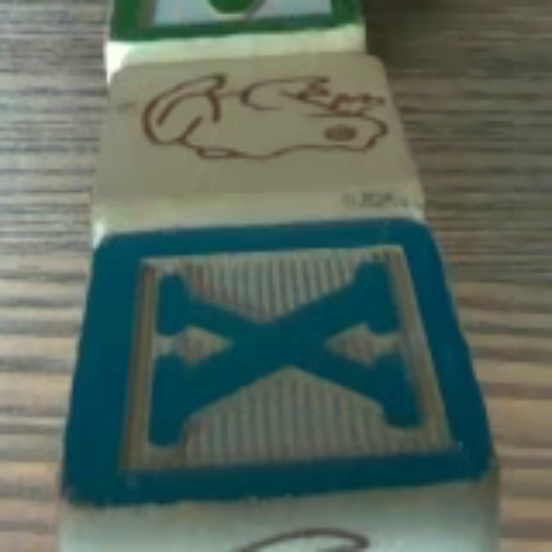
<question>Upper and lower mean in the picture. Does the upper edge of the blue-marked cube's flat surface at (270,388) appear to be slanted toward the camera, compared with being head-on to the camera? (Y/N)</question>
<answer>N</answer>
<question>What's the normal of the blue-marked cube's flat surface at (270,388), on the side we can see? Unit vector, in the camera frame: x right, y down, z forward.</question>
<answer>(-0.02, -0.76, -0.65)</answer>
